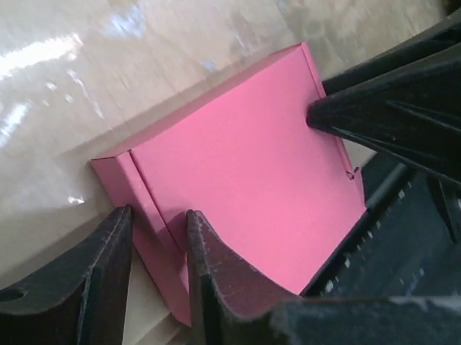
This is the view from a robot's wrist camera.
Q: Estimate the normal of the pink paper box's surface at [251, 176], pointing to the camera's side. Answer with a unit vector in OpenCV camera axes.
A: [0.70, -0.04, -0.71]
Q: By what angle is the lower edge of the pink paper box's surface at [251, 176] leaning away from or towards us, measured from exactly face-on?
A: towards by 3 degrees
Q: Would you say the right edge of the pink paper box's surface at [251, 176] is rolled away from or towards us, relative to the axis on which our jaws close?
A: away
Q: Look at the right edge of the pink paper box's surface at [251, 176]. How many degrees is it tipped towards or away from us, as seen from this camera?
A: away by 47 degrees
